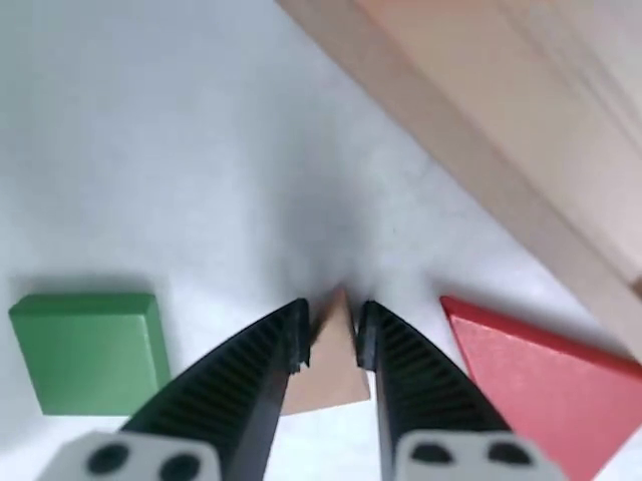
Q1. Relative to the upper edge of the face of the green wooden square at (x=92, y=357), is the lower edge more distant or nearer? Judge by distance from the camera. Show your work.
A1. Normal (right, down, forward): (0.00, 0.41, -0.91)
Result: more distant

